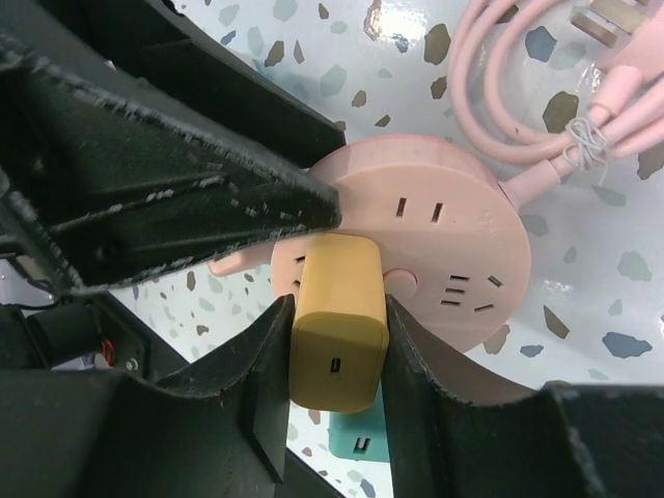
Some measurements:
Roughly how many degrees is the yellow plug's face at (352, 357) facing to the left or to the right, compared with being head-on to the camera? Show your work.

Normal (right, down, forward): (-0.05, 0.42, -0.91)
Result: Left by 1°

